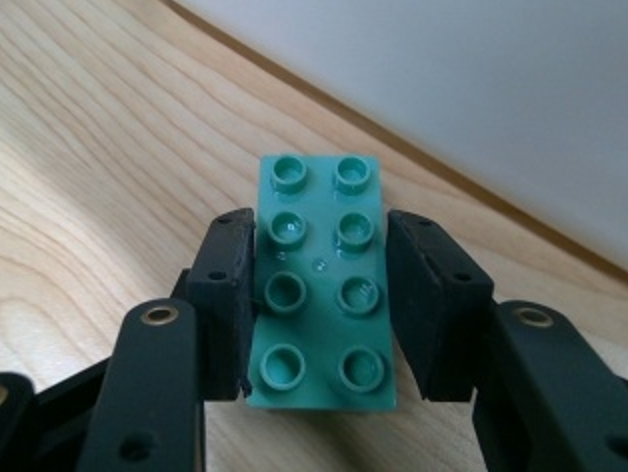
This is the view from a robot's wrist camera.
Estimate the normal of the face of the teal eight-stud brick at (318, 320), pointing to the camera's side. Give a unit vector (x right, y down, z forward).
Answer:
(0.02, -0.43, -0.90)
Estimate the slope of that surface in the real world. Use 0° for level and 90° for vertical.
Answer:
1°
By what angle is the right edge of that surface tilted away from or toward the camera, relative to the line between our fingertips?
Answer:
3° toward
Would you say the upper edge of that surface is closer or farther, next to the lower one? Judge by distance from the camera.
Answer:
Farther
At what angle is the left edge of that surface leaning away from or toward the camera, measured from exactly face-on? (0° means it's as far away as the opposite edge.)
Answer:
2° toward
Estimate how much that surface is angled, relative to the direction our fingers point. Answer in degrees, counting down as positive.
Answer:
-44
